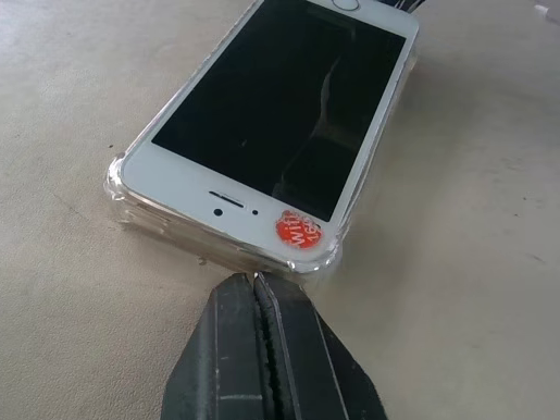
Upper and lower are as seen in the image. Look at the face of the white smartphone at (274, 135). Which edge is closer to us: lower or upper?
Lower
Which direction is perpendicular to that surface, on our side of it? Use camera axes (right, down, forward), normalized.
(0.20, -0.56, -0.80)
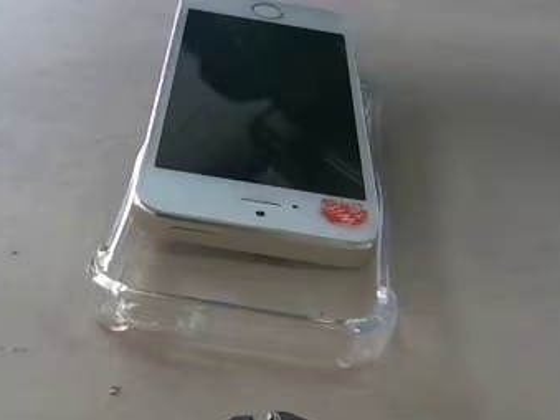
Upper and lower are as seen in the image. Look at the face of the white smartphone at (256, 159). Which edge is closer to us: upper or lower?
Lower
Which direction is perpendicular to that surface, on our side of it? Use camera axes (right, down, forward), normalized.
(0.18, -0.79, -0.59)
